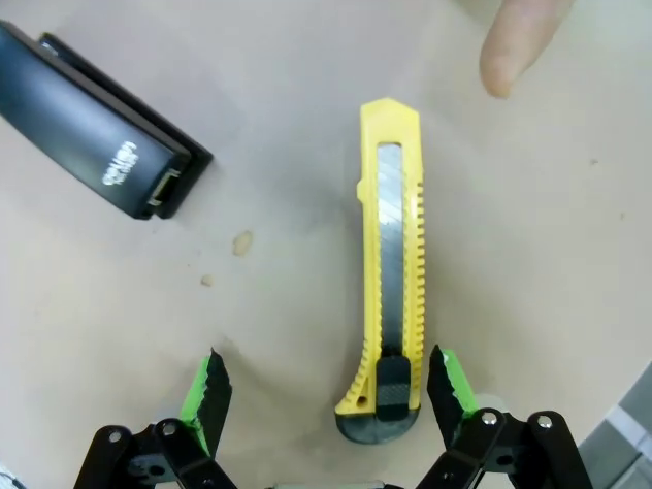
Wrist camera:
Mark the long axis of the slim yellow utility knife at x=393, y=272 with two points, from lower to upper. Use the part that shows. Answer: x=386, y=444 and x=389, y=99
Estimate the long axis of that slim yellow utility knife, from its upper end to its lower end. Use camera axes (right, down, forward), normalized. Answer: x=0.02, y=0.99, z=0.12
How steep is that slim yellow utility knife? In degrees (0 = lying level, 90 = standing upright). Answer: 2°
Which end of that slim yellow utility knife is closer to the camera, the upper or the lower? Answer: the upper end
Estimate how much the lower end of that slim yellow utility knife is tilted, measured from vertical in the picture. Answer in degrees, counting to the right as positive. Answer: 0
